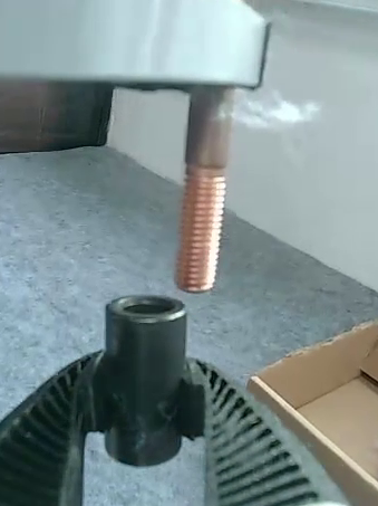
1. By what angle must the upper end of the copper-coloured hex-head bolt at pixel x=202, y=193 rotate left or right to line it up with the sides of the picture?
Turn it 4 degrees left.
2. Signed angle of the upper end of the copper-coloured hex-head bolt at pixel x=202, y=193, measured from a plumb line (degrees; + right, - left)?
-8
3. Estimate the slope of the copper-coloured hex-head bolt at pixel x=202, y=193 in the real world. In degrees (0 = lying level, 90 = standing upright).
69 degrees.
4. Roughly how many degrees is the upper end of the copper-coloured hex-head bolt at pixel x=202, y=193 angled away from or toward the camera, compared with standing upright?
19 degrees away.
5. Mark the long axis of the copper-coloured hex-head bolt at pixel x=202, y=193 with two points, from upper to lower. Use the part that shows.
x=210, y=87 and x=195, y=292
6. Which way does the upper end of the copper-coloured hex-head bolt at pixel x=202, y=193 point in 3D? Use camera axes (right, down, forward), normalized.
[0.07, -0.99, -0.11]
